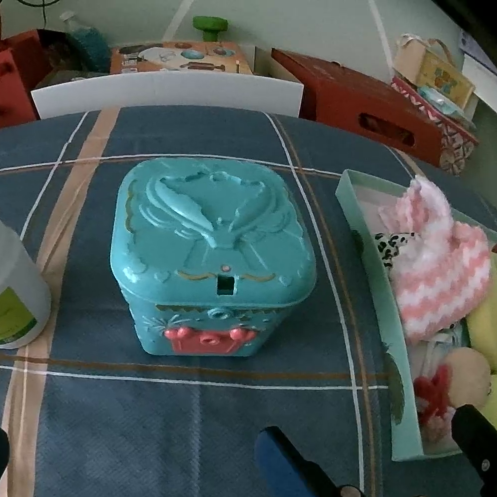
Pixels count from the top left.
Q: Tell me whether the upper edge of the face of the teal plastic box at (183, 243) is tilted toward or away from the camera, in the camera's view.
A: away
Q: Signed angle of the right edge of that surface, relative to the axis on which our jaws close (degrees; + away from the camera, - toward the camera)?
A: -8
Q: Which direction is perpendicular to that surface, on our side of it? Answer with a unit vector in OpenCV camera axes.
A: (0.22, -0.58, -0.79)
